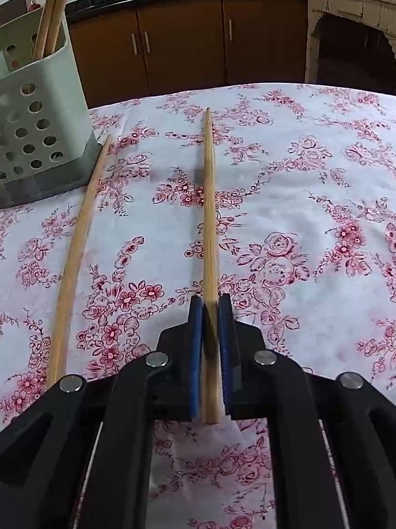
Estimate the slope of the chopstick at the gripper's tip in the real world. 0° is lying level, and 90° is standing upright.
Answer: 1 deg
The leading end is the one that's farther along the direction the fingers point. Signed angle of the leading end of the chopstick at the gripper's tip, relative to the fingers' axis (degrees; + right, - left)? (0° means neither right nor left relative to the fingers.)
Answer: -1
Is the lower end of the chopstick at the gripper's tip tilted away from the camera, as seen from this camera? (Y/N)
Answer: N
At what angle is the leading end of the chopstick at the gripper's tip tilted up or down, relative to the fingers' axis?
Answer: up by 34 deg
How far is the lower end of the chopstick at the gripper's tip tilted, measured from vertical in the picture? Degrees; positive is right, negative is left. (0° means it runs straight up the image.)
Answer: 1
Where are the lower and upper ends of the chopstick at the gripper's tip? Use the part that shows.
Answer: (213, 423) and (208, 108)
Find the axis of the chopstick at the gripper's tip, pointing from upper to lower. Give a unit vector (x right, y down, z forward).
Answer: (-0.02, 0.82, -0.57)
